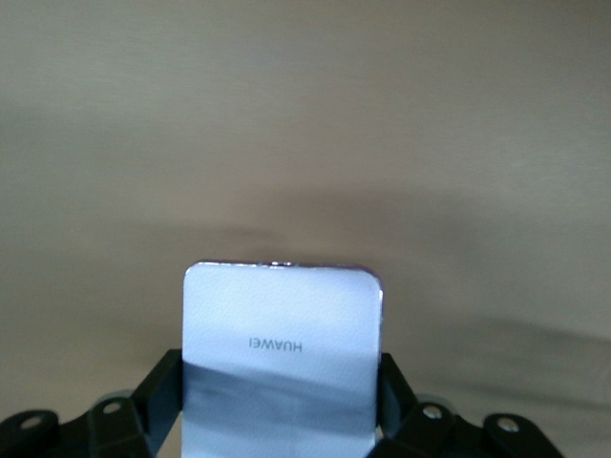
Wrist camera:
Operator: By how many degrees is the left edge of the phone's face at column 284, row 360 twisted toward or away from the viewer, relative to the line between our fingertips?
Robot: Away from the viewer by 8 degrees.
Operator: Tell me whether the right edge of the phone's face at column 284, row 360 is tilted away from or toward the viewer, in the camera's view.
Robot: Toward the viewer.
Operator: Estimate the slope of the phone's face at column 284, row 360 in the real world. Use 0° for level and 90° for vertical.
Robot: 15 degrees.
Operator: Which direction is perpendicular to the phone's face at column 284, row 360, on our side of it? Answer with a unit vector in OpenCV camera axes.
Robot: x=-0.14, y=-0.02, z=-0.99
